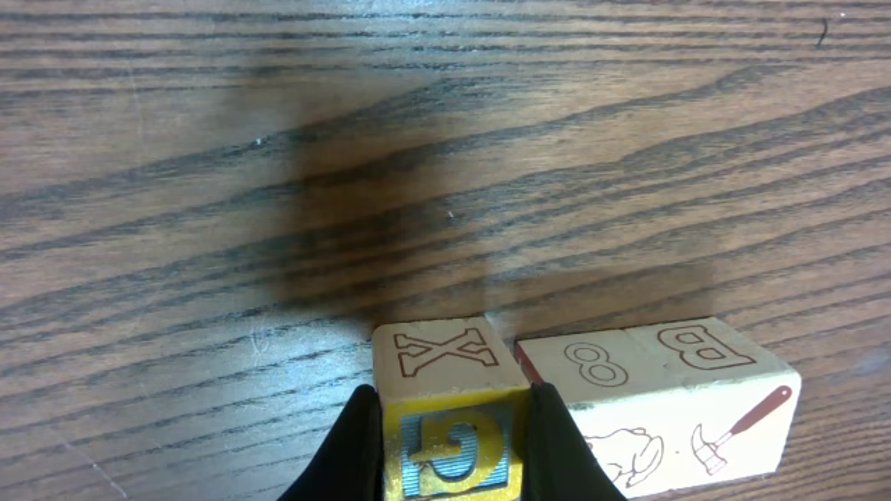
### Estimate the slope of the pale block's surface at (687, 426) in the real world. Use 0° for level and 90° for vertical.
3°

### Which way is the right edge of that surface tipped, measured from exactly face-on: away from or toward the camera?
away from the camera

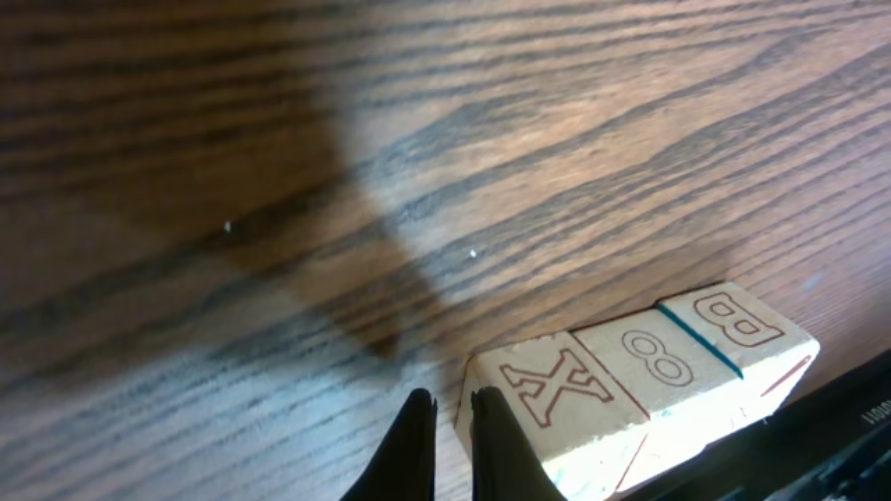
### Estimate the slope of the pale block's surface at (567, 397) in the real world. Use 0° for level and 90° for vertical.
89°

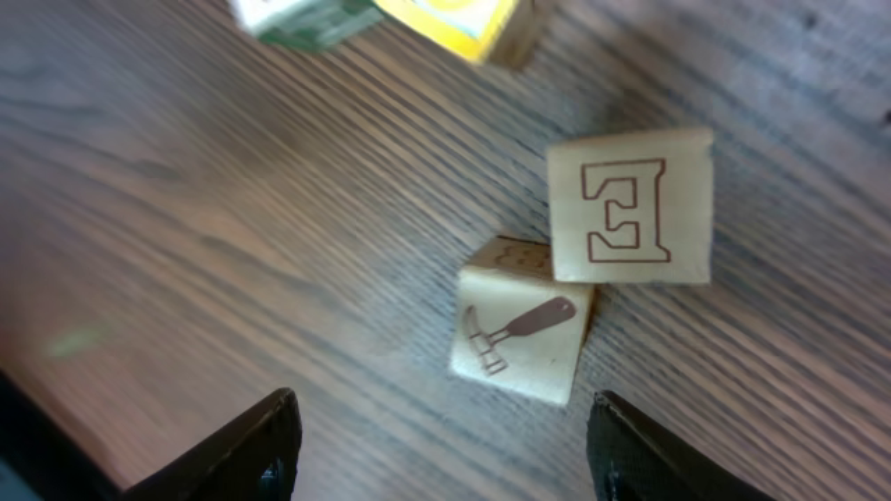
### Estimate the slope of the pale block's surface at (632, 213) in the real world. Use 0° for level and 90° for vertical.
2°

